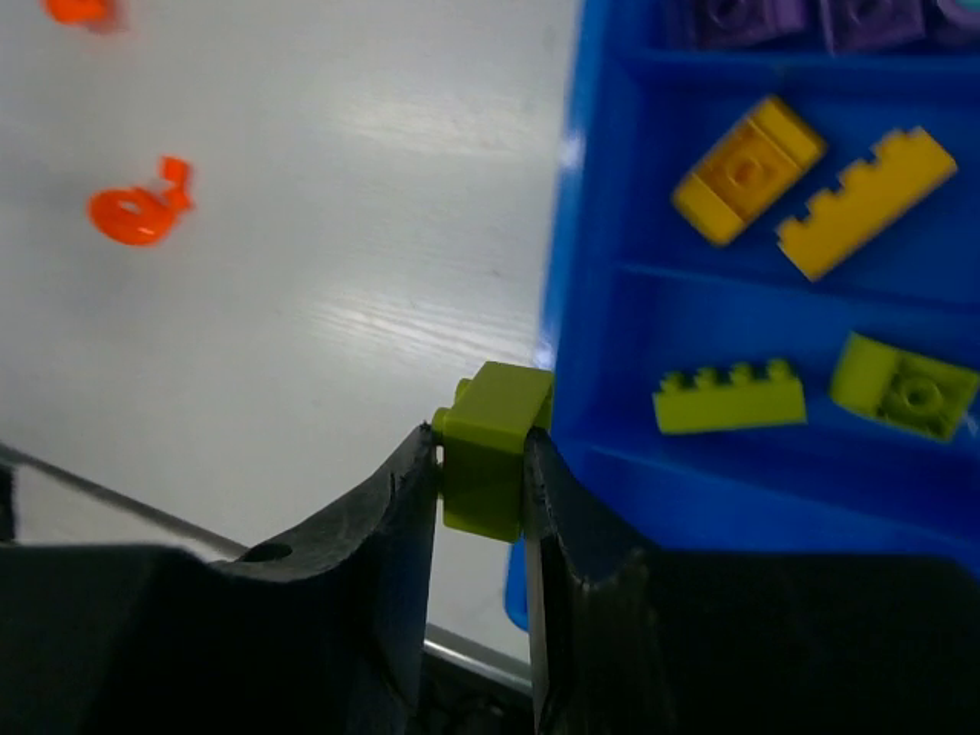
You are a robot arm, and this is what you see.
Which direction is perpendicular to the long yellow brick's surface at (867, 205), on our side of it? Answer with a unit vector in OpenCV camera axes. [-0.42, 0.17, -0.89]
